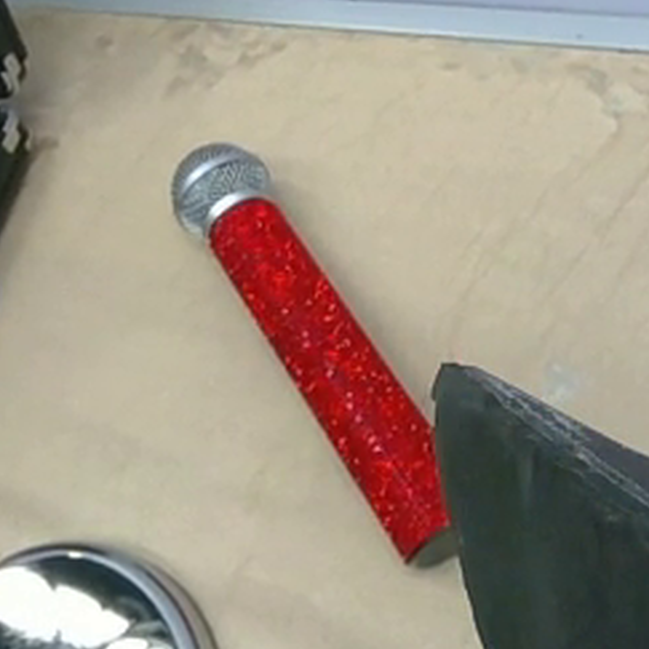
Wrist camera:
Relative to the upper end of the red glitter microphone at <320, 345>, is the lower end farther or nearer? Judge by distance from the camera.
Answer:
Nearer.
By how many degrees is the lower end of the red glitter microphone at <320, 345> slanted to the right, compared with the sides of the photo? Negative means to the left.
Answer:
32
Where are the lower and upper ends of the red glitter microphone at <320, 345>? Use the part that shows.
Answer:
<451, 553> and <195, 149>
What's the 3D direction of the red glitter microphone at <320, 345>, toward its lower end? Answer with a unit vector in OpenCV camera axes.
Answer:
[0.47, 0.74, -0.48]
